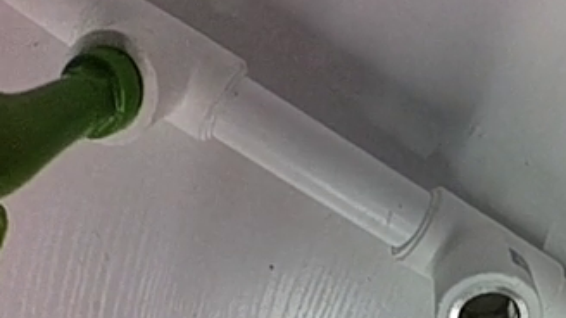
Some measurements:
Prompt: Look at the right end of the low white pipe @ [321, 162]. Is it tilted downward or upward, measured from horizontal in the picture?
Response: down

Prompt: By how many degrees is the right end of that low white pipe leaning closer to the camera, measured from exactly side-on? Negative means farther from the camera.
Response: -4

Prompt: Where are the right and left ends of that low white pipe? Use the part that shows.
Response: [420, 224] and [222, 100]

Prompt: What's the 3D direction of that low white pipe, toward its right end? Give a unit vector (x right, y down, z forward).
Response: (0.85, 0.52, 0.01)

